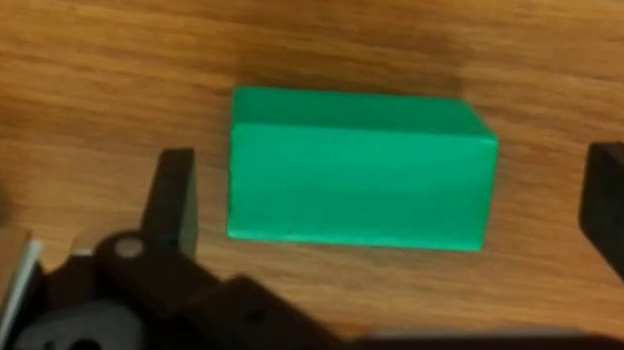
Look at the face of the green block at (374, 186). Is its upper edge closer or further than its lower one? closer
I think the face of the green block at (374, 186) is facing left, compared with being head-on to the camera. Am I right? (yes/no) no
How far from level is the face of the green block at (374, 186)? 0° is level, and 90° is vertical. 7°
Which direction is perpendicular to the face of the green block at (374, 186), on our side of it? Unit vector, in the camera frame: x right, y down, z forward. x=0.07, y=0.30, z=-0.95
